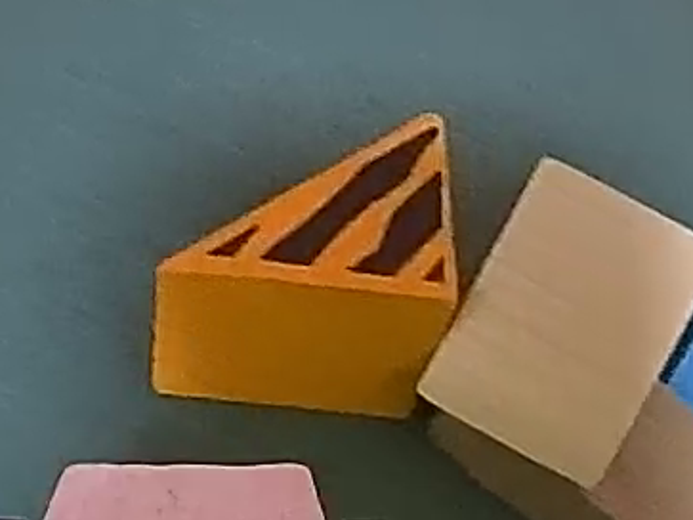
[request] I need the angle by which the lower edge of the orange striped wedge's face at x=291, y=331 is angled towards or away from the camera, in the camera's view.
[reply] 49 degrees away
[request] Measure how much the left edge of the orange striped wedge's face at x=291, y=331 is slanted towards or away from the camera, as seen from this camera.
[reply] 3 degrees away
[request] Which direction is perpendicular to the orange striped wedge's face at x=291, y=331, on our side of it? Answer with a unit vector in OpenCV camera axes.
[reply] x=0.00, y=0.72, z=-0.70
